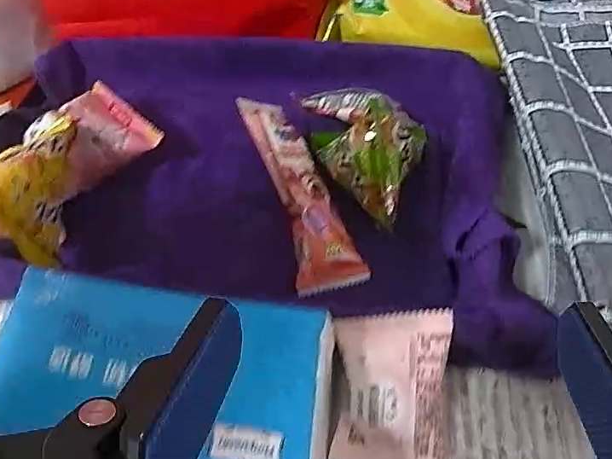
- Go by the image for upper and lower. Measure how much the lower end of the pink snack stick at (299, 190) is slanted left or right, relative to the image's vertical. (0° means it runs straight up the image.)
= 23° right
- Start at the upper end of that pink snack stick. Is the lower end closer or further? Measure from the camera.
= closer
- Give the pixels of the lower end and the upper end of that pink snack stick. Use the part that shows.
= (342, 290) and (258, 89)
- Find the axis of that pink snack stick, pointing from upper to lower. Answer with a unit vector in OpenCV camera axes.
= (0.37, 0.87, -0.32)
